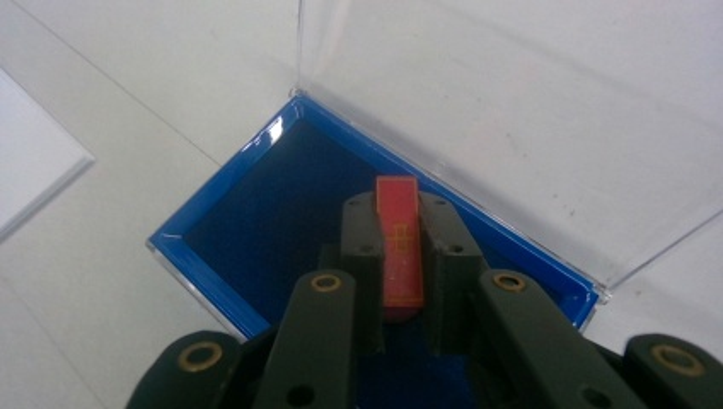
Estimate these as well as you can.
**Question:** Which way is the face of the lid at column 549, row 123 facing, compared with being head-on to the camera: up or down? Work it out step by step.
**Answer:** Normal (right, down, forward): (-0.08, -0.39, -0.92)
Result: up

